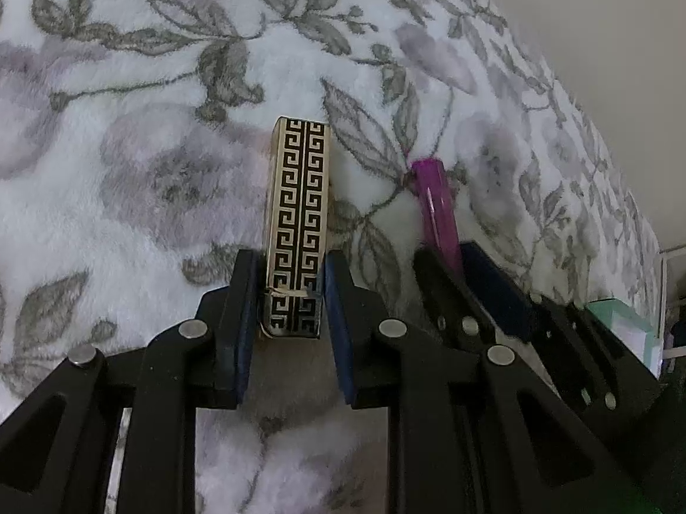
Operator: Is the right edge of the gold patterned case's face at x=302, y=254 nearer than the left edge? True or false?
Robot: false
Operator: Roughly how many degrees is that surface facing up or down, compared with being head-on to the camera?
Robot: up by 10 degrees
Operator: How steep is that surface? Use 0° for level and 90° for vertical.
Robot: 11 degrees
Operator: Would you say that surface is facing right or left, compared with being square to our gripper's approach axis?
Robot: right
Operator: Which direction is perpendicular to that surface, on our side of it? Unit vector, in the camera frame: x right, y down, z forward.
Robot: [0.34, -0.16, -0.93]
